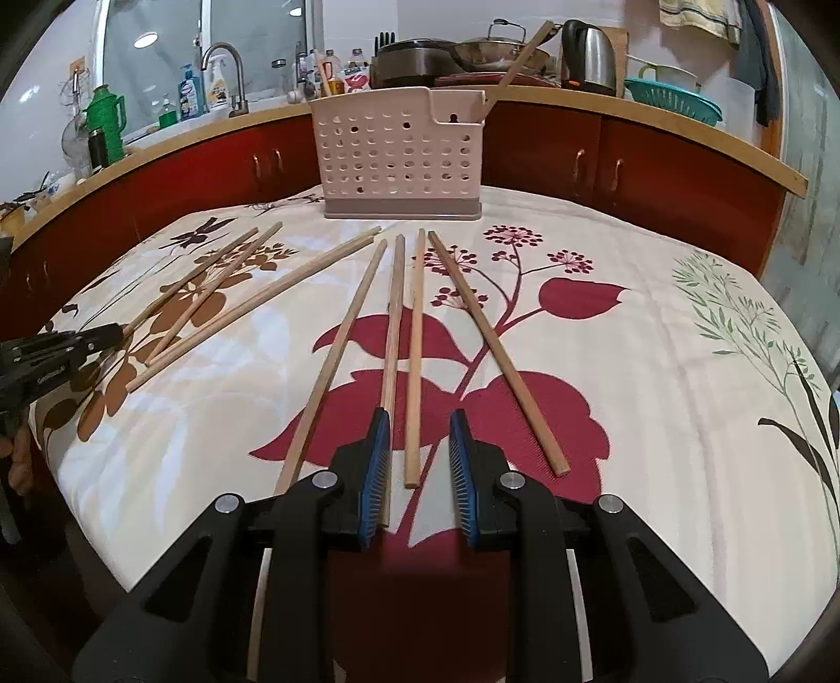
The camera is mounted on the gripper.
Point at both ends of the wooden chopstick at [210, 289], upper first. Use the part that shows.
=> [282, 222] and [147, 364]
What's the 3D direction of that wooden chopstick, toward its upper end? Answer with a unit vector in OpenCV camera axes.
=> [0.11, -0.66, 0.74]
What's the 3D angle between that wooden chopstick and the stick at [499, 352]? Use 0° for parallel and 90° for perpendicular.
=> 18 degrees
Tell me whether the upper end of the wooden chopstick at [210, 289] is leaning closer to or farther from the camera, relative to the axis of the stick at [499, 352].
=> closer
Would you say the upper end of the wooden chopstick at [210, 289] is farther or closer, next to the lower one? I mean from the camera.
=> farther
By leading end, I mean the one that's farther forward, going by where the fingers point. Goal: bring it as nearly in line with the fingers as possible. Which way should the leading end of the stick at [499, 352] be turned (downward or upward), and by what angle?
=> turn it down by 26 degrees
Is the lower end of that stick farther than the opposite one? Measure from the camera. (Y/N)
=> N
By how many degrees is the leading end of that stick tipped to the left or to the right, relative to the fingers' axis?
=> left by 13 degrees
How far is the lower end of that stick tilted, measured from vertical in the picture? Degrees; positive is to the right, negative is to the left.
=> 28
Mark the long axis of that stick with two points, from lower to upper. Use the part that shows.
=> [562, 475] and [430, 232]
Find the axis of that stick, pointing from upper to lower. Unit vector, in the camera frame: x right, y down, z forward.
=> [0.20, 0.64, -0.74]
